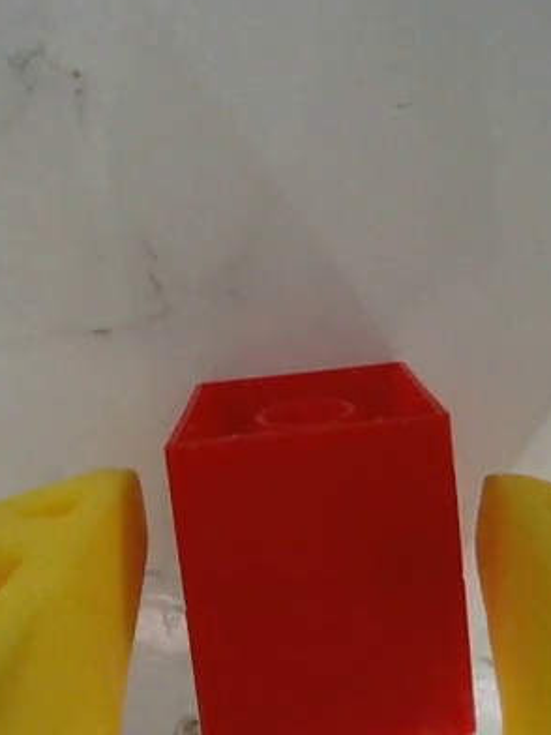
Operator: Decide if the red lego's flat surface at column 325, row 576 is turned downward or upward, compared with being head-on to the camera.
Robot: downward
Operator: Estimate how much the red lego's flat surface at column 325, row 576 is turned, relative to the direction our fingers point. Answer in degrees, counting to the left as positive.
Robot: -2
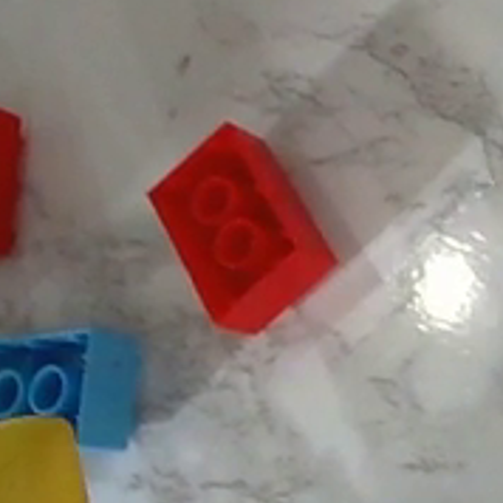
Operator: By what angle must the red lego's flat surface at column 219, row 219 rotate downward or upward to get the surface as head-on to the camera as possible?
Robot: turn it downward by 13 deg
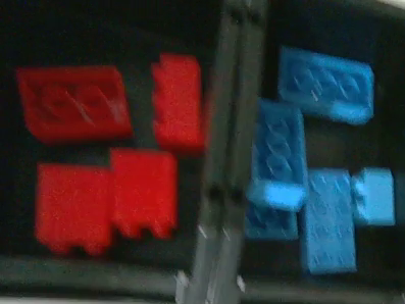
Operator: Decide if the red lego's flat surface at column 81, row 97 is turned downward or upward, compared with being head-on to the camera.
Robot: upward
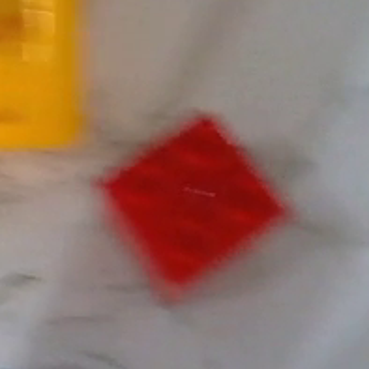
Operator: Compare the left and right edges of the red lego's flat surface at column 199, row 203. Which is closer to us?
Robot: the left edge
